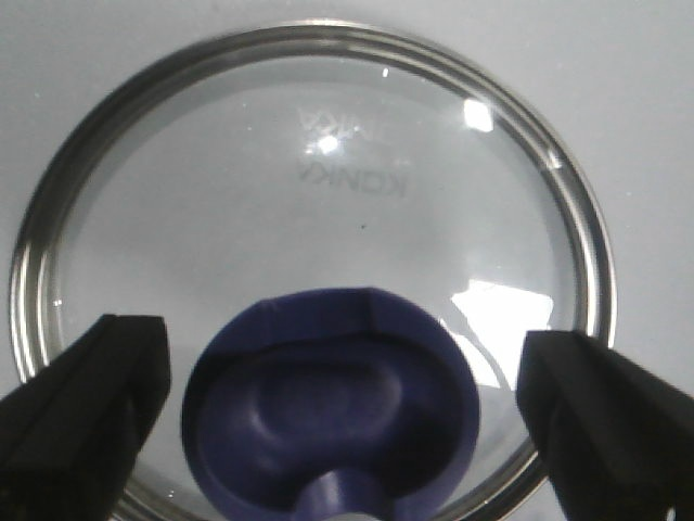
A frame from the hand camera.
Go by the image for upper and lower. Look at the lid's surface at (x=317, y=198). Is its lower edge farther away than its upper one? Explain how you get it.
Normal (right, down, forward): (0.07, 0.26, -0.96)
Result: Yes.
